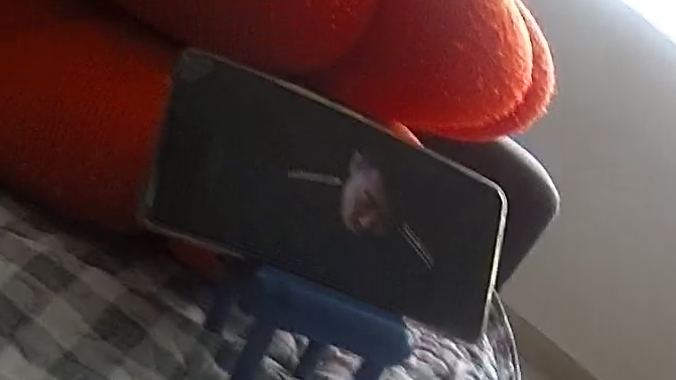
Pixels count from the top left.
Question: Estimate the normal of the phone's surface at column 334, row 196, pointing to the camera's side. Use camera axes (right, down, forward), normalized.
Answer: (0.48, -0.17, -0.86)

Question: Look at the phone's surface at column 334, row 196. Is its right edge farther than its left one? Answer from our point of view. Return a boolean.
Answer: true

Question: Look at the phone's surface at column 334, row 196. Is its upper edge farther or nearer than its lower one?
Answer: farther

